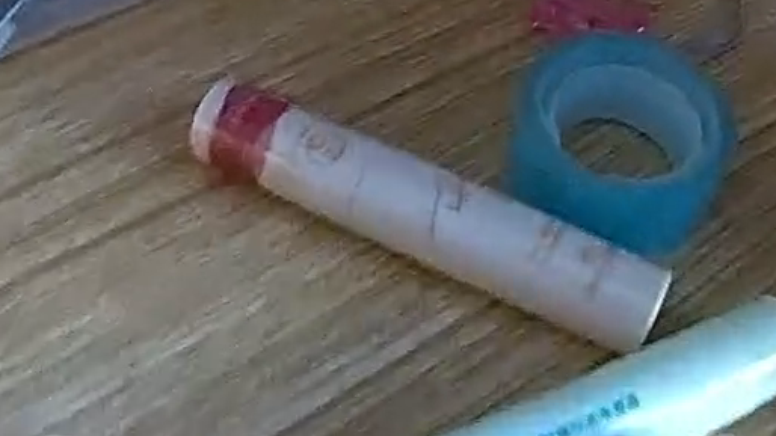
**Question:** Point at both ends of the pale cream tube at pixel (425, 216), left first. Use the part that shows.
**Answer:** (196, 109) and (653, 323)

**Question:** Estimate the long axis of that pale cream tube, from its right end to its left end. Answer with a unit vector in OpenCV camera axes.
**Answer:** (-0.87, -0.41, 0.25)

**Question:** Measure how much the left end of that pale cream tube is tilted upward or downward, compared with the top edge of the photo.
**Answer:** 25° up

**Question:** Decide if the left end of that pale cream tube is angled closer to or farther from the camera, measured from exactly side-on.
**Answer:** farther

